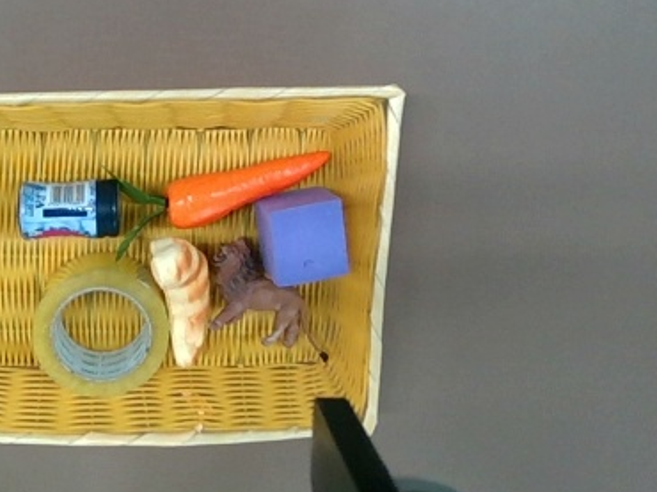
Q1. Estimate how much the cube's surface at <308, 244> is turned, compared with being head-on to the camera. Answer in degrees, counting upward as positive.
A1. -15

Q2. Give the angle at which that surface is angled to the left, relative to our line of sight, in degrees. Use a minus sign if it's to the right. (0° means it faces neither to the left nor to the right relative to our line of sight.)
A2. -14

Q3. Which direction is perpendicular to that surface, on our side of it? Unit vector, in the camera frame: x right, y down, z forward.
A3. (0.26, 0.26, -0.93)

